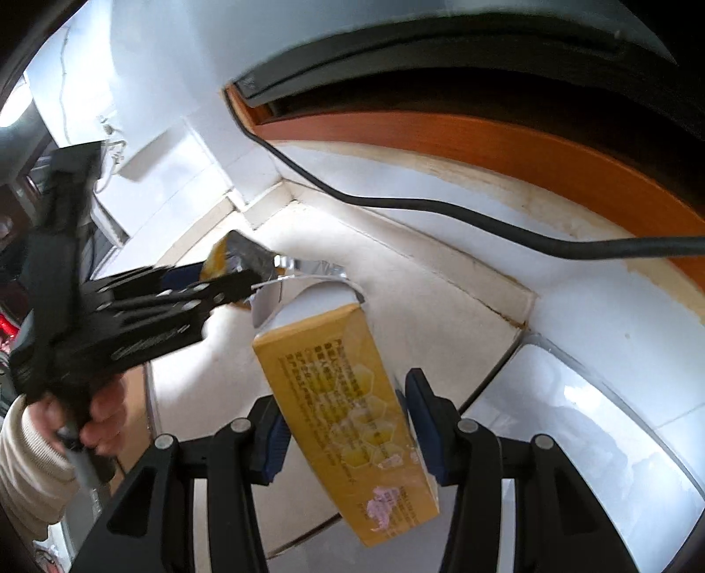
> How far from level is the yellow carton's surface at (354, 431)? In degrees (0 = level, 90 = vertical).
46 degrees.
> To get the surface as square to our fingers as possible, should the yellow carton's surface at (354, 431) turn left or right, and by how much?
Turn it 6 degrees left.
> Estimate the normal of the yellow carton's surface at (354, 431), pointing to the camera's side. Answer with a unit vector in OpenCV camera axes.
x=0.11, y=-0.02, z=-0.99
